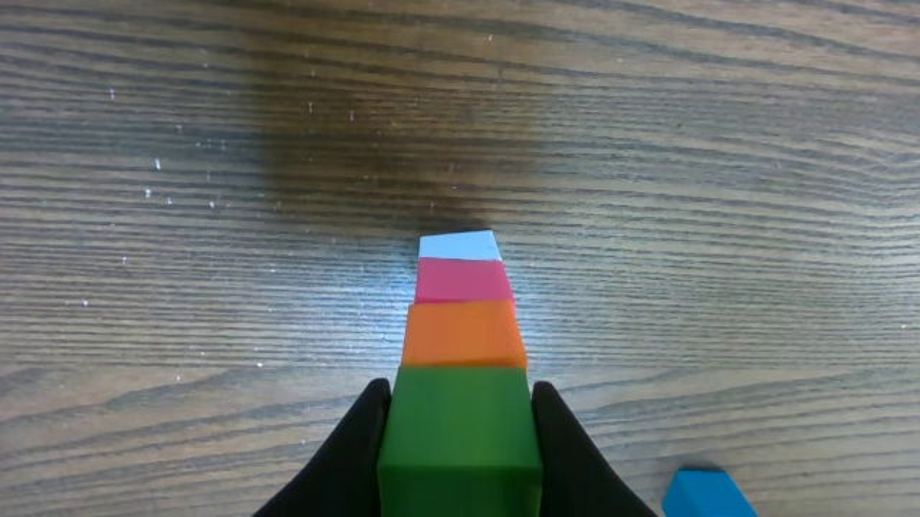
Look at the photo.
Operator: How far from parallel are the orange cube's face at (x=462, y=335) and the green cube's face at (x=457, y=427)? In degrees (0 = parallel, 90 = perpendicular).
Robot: 2 deg.
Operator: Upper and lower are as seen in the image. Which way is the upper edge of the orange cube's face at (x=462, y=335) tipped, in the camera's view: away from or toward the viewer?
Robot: Away from the viewer.
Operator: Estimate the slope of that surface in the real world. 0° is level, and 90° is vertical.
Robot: 83 deg.
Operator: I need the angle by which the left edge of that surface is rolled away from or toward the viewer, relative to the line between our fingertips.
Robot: 2 deg away from the viewer.
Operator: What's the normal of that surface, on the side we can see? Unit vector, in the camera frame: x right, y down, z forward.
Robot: x=-0.01, y=-0.87, z=-0.49
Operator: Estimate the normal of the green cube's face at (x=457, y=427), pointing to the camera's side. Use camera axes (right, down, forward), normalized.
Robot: x=-0.02, y=-0.86, z=-0.51
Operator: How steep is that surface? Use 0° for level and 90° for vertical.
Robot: 81 deg.
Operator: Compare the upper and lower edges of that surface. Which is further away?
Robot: The upper edge.
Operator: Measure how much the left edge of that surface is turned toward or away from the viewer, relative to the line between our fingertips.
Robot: 2 deg away from the viewer.
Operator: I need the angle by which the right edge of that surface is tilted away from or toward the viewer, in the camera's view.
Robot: 1 deg toward the viewer.
